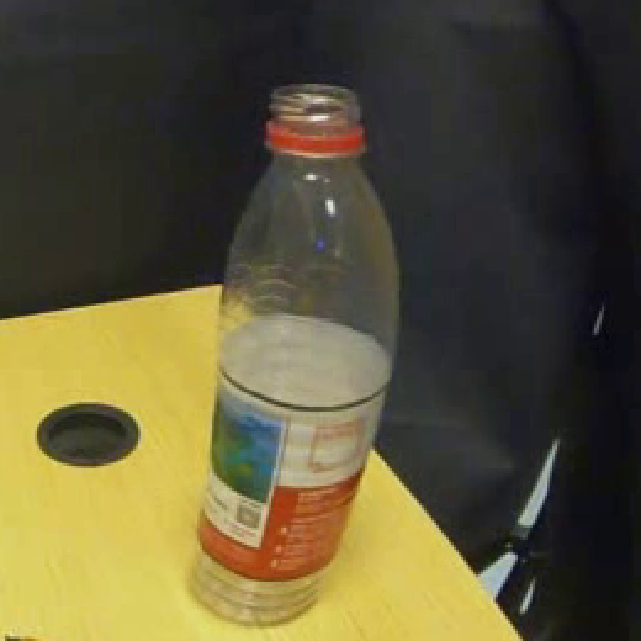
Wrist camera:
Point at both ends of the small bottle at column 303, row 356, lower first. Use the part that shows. column 239, row 620 and column 319, row 86
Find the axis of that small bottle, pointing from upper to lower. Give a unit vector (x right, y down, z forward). [-0.12, 0.93, 0.36]
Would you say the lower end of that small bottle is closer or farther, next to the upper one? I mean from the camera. Farther.
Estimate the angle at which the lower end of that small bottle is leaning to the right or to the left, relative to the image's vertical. 9 degrees to the left.
